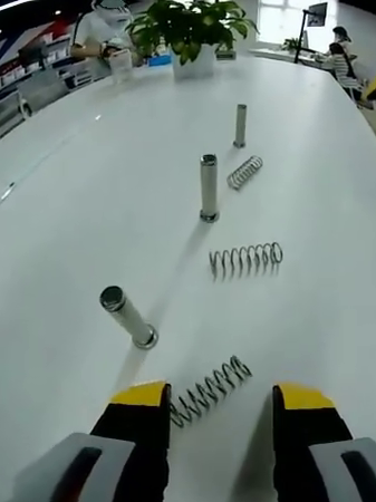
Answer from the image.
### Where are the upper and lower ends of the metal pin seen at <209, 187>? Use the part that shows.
<209, 154> and <209, 221>

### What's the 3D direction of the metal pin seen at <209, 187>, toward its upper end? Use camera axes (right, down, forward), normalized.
[-0.09, -0.60, -0.79]

